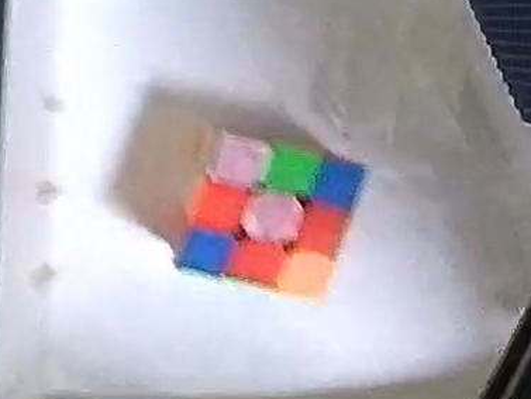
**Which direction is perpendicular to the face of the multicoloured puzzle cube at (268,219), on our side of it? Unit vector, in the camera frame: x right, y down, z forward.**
[0.13, 0.11, -0.99]

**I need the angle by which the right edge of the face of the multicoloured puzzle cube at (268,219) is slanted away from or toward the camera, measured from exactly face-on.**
away from the camera by 7°

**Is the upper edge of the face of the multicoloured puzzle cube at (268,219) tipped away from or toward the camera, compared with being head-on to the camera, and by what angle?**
toward the camera by 8°

